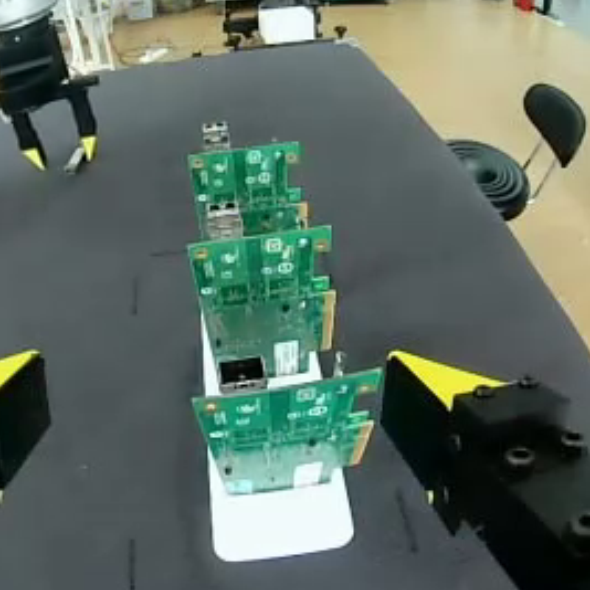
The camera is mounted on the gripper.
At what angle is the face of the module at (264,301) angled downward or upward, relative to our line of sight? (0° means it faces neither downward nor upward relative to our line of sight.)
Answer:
49 degrees downward
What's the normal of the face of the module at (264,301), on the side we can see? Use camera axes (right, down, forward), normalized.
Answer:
(0.18, 0.74, -0.65)
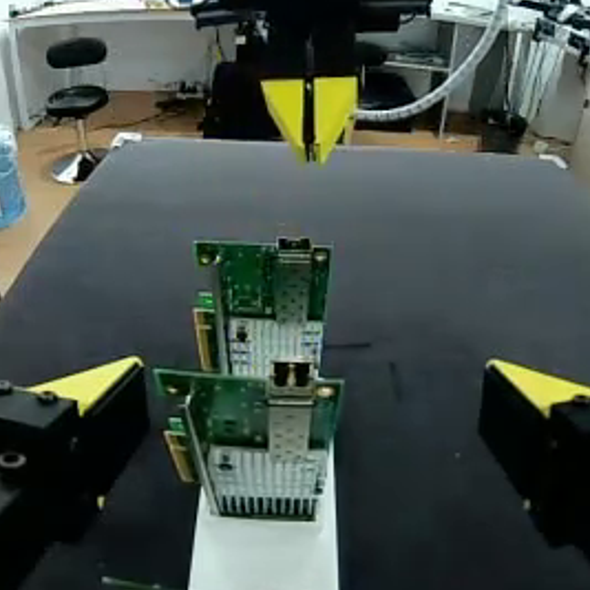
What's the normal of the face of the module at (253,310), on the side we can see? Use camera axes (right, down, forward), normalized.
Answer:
(-0.07, 0.62, -0.78)
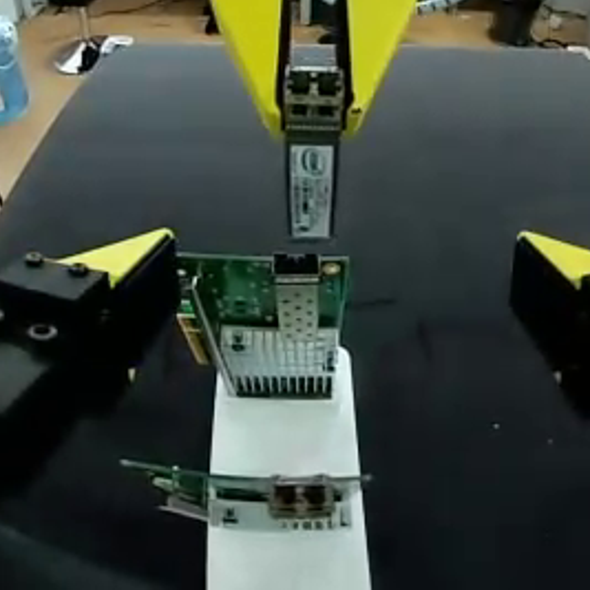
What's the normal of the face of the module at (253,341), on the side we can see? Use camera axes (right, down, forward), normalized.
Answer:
(-0.01, 0.82, -0.57)
